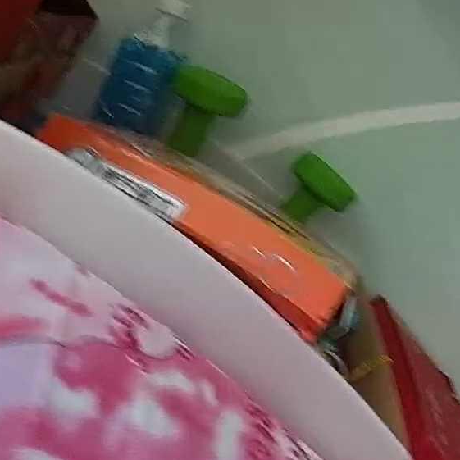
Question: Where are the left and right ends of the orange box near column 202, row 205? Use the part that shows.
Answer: column 46, row 119 and column 343, row 315

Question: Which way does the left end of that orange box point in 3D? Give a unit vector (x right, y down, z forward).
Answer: [-0.79, -0.57, 0.25]

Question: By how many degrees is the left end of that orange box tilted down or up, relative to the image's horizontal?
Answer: up by 33 degrees

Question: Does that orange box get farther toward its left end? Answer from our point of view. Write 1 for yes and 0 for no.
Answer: 1

